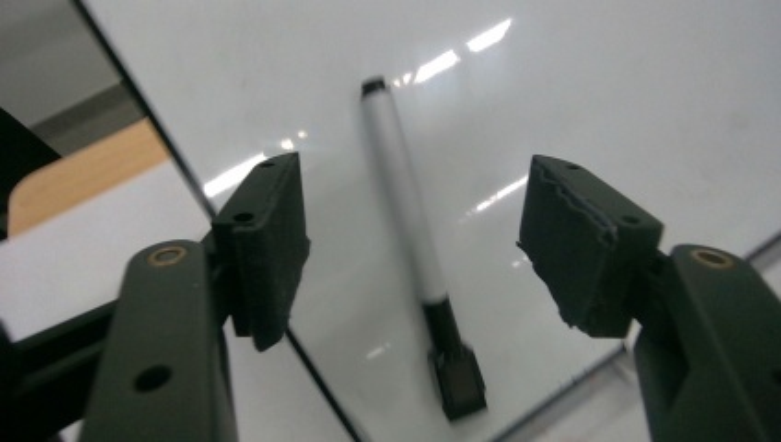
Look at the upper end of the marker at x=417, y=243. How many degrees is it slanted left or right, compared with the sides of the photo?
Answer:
left by 17 degrees
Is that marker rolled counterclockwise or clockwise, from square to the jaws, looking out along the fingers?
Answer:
counterclockwise
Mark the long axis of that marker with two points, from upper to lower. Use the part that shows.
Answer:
x=367, y=80 and x=469, y=415
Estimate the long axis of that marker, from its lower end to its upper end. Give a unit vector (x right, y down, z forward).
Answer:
x=-0.29, y=-0.95, z=-0.06
